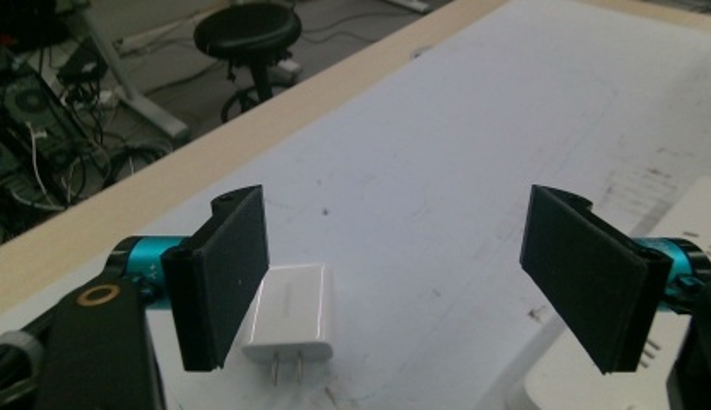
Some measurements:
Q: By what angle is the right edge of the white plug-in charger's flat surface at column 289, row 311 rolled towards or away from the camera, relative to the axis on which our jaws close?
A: towards the camera by 1 degree
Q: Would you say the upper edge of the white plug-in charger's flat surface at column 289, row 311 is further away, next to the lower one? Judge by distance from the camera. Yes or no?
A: yes
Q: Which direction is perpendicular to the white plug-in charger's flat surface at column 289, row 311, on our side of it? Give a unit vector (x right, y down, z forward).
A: (-0.03, -0.70, -0.72)
